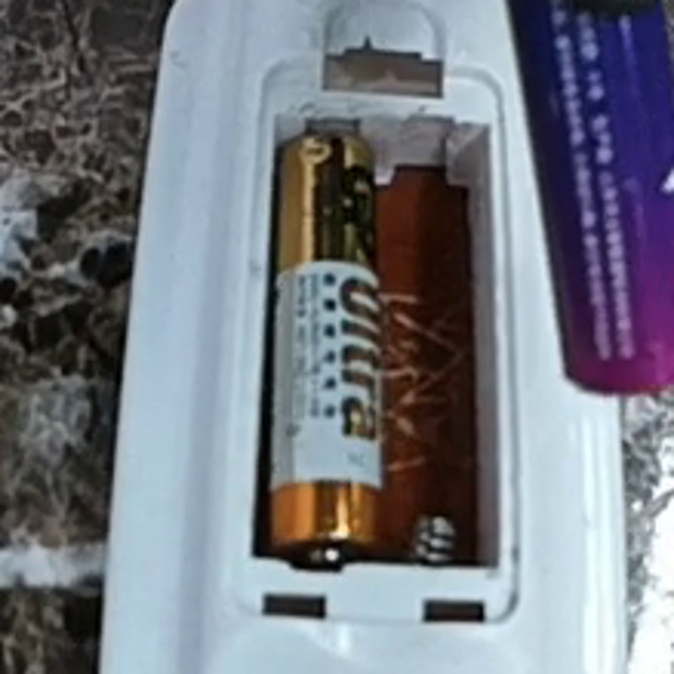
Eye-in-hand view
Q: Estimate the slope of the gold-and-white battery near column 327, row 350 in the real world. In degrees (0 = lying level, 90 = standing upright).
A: 2°.
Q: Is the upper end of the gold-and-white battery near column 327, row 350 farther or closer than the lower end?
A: Farther.
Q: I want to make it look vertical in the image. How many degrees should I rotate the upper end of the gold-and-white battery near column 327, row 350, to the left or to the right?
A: Turn it left by 1°.
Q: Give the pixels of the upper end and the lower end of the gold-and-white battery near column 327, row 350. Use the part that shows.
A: column 333, row 134 and column 322, row 567
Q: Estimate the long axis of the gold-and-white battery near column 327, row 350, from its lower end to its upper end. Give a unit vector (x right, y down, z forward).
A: x=0.02, y=-0.91, z=0.42
